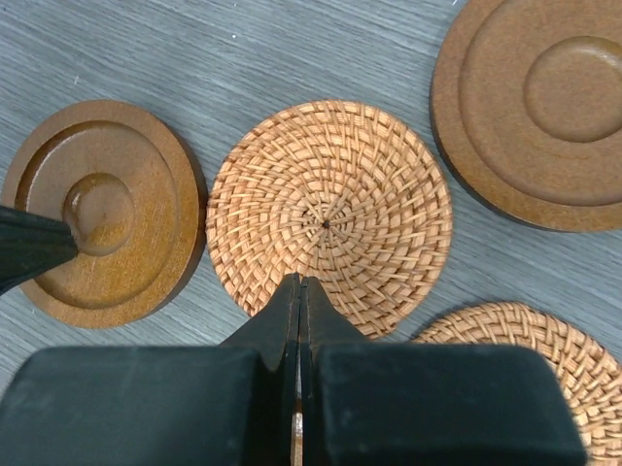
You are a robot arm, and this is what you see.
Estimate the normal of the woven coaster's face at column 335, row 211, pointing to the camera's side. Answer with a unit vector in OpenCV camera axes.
x=-0.18, y=-0.03, z=-0.98
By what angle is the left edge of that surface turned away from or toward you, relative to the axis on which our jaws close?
away by 11°
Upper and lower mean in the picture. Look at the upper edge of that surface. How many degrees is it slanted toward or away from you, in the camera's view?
away by 5°
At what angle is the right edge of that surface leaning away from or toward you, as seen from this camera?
toward by 6°
